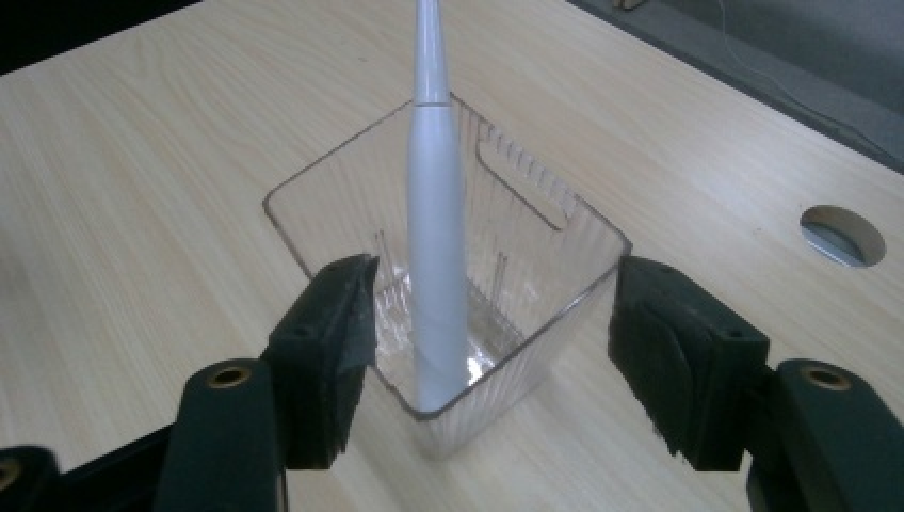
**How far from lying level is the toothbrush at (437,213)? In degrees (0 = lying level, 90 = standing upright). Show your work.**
Ends: lower (444,410); upper (430,0)
Axis, upper to lower (right, down, forward): x=0.03, y=0.99, z=0.16
Up: x=0.00, y=-0.54, z=-0.84
Result: 42 degrees

